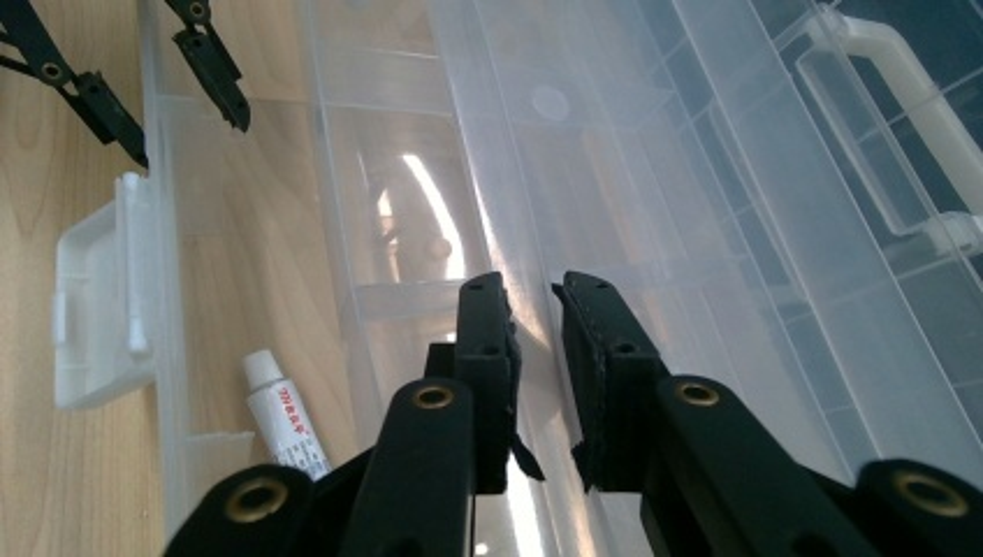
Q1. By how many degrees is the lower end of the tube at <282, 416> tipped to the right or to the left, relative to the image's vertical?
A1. to the right by 26 degrees

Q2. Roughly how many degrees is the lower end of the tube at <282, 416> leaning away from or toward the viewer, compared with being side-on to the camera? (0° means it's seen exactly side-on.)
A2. toward the viewer by 8 degrees

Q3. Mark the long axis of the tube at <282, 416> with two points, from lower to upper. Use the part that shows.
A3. <313, 481> and <251, 353>

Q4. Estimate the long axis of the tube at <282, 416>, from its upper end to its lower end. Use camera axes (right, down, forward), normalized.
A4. [0.50, 0.85, -0.17]

